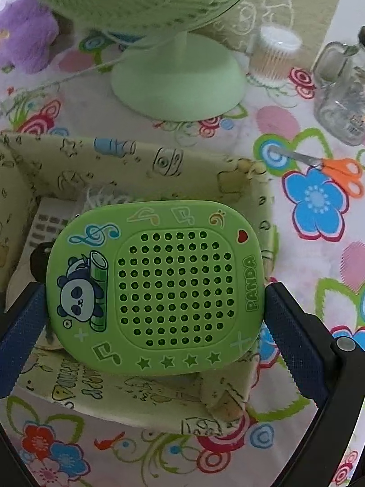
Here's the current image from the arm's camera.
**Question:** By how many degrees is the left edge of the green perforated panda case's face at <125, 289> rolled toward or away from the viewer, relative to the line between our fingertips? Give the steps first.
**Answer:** Normal (right, down, forward): x=0.10, y=-0.10, z=-0.99
Line between the fingertips: x=1.00, y=0.00, z=0.10
Result: 0 deg

